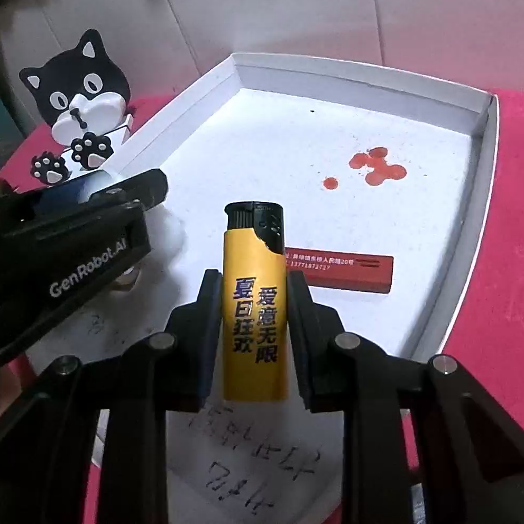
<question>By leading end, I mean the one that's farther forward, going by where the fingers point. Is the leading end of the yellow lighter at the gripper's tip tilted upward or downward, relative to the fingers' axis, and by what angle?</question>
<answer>50° upward.</answer>
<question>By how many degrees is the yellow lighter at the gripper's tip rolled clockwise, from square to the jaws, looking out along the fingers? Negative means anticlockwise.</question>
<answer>-1</answer>
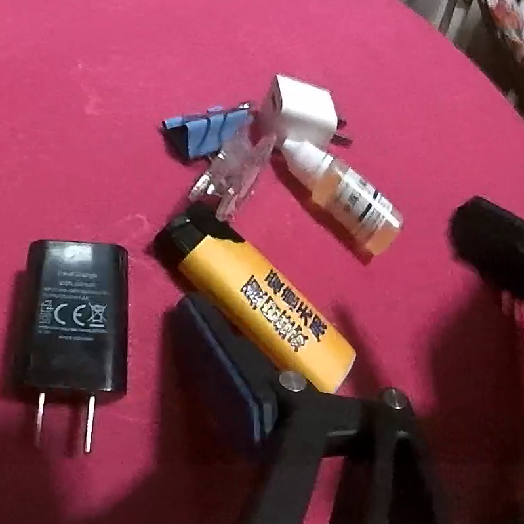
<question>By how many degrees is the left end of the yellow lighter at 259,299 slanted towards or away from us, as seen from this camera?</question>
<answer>4° towards us.</answer>
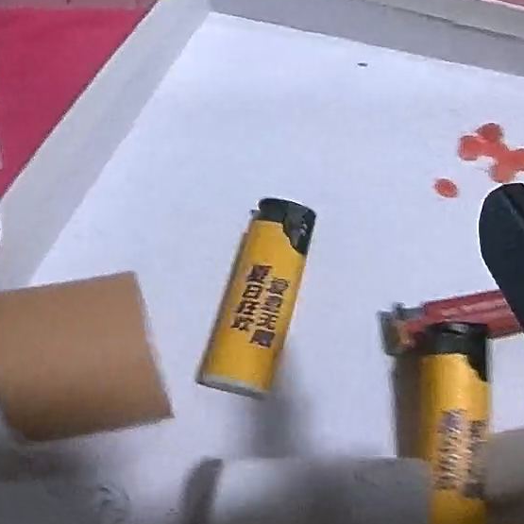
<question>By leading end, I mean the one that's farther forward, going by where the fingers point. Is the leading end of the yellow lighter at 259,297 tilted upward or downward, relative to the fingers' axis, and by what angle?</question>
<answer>24° upward.</answer>
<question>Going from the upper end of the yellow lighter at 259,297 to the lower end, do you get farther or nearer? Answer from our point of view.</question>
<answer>Nearer.</answer>
